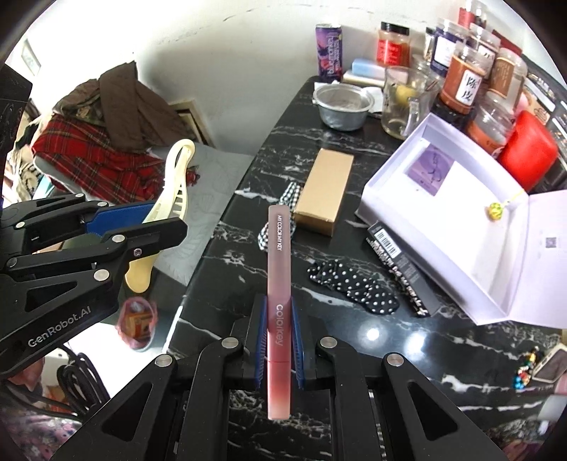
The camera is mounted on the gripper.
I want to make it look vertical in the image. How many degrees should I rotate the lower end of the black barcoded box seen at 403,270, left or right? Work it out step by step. Ends: lower 434,314; upper 369,228
Result: turn it left by 37°
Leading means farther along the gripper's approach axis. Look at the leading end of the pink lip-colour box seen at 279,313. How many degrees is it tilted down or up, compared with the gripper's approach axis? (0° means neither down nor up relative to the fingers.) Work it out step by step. Ends: upper 280,204; lower 278,419
Axis, lower to upper (right, down, forward): x=0.00, y=-0.95, z=0.30
Fingers: x=-0.02, y=-0.20, z=0.98
Result: up by 61°
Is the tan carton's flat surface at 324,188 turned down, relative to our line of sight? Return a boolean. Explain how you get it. Normal (right, down, forward): x=-0.16, y=-0.43, z=-0.89
Result: false
